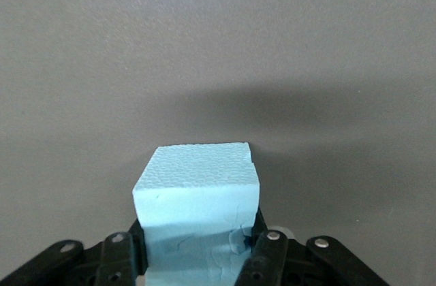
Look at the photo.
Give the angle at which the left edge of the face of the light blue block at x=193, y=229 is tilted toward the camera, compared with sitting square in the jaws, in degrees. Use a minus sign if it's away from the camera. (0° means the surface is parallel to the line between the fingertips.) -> 2
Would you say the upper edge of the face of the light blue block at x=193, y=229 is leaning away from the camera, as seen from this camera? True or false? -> false
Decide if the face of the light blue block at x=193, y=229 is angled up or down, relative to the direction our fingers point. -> down
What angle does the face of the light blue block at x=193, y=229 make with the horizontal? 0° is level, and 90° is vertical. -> 3 deg
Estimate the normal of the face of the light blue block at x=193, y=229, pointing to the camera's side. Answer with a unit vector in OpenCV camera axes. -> [0.02, 0.29, -0.96]
